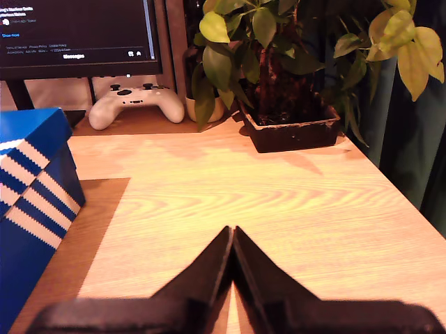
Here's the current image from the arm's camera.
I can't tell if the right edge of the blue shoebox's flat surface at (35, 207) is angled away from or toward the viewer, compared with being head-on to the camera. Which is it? away from the viewer
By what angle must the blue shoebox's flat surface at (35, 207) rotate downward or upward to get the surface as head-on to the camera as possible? turn it upward by 5°
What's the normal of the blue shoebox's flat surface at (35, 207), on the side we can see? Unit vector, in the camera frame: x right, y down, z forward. x=1.00, y=0.01, z=0.00
